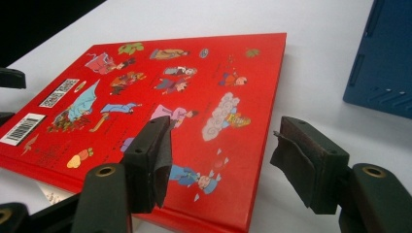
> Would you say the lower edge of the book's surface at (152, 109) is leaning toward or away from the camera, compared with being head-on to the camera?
toward the camera
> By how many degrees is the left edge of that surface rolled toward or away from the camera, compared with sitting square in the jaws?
away from the camera by 14°
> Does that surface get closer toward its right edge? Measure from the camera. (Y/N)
Y
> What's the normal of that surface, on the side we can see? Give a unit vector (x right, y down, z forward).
x=-0.24, y=-0.65, z=-0.72
